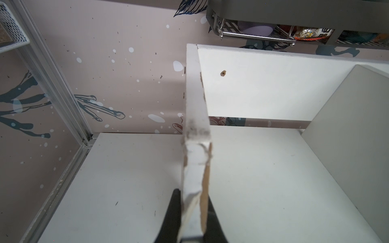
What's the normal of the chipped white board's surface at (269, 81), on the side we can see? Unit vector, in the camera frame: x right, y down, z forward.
x=0.06, y=0.67, z=-0.74

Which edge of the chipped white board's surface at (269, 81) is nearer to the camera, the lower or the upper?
Upper

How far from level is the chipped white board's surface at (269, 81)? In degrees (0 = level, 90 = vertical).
90°

